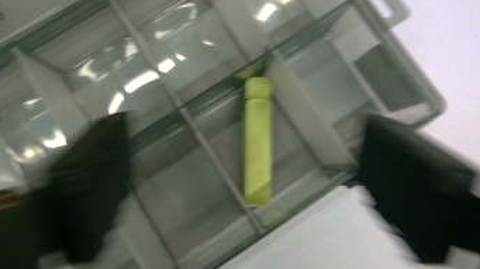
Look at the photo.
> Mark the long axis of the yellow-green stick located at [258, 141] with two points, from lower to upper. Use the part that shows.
[257, 207] and [258, 76]
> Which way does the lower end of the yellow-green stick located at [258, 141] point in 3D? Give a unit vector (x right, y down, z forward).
x=-0.02, y=1.00, z=-0.08
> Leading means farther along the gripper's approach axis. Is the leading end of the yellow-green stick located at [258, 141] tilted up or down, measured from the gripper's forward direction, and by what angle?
up by 66 degrees
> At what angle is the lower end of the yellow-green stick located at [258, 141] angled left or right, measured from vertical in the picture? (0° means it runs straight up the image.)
0 degrees
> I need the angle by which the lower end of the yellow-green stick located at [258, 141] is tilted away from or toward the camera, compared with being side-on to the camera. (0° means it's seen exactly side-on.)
toward by 3 degrees
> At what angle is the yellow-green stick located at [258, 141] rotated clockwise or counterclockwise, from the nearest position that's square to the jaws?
clockwise by 1 degree
